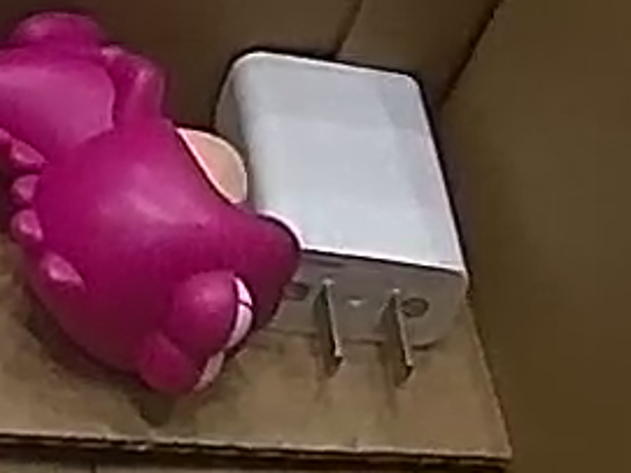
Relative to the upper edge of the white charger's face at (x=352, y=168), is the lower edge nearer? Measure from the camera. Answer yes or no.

Yes.

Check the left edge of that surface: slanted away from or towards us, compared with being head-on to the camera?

Towards us.

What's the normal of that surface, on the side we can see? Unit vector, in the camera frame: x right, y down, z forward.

x=0.28, y=-0.64, z=-0.71

